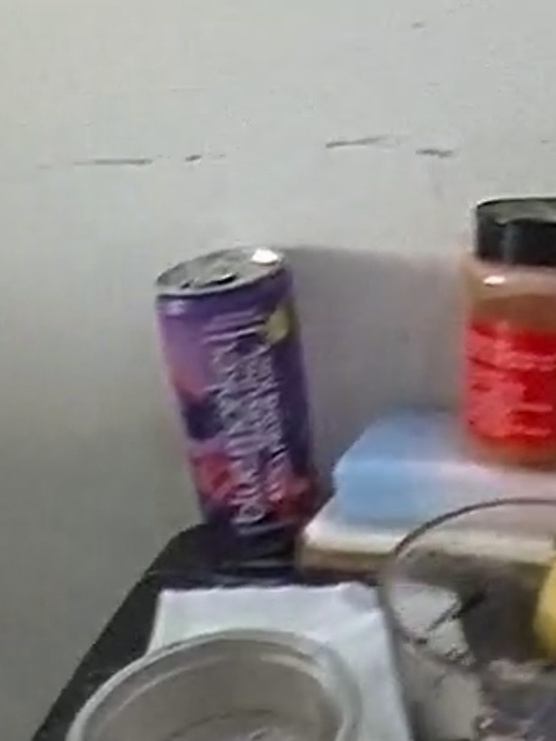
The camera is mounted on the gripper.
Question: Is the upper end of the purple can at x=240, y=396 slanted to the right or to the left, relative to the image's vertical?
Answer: To the left.

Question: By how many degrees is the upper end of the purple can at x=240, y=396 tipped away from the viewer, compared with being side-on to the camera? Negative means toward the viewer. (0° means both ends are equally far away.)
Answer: -24

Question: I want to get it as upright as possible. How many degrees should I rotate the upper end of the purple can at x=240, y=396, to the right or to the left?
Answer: Turn it 2 degrees to the left.

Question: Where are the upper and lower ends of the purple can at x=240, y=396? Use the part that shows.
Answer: x=216, y=252 and x=265, y=543

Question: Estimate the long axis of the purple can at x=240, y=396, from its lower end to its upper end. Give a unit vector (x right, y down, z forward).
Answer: (-0.14, -0.92, -0.38)

